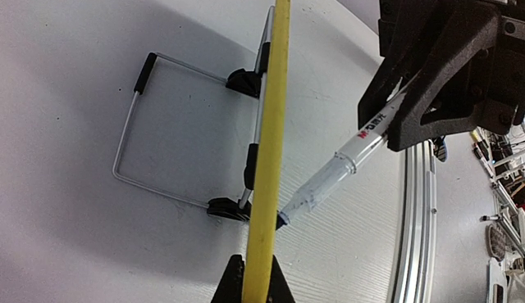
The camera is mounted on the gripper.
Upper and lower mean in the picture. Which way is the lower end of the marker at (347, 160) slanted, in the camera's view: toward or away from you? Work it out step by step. Ends: lower (277, 227); upper (412, 87)
Axis, upper to lower (right, down, forward): (-0.74, 0.62, -0.25)
Result: toward me
